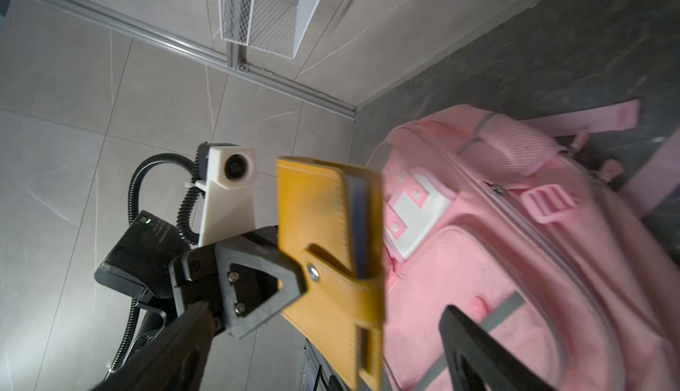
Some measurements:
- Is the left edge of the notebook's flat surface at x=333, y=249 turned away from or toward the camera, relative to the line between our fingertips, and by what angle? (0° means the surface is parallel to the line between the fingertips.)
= away by 50°
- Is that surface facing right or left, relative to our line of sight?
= left
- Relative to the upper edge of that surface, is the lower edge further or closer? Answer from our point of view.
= further
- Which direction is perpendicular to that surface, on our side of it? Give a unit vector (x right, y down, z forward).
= (-0.72, 0.22, -0.65)
